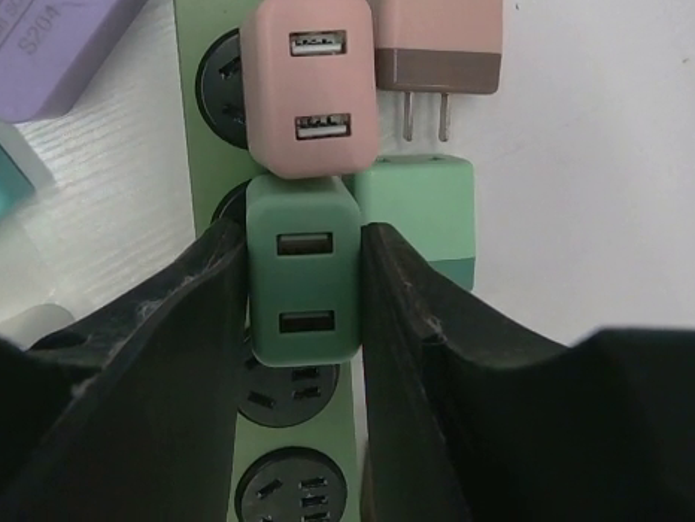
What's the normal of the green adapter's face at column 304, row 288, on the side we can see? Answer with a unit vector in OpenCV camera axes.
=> (0.14, 0.29, -0.95)
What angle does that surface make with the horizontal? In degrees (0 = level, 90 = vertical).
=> 3°
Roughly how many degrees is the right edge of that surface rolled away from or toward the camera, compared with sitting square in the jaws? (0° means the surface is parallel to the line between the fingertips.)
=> 5° away
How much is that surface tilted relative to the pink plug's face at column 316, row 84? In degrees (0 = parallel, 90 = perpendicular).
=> 3°
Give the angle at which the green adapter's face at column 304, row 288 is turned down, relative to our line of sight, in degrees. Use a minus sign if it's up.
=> 19
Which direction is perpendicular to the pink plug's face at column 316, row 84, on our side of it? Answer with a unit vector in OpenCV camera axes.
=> (0.20, 0.28, -0.94)
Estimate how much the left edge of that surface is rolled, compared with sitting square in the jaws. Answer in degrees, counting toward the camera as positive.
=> 9
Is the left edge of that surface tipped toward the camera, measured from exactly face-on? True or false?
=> true
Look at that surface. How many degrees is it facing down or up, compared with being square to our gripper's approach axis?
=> 43° up
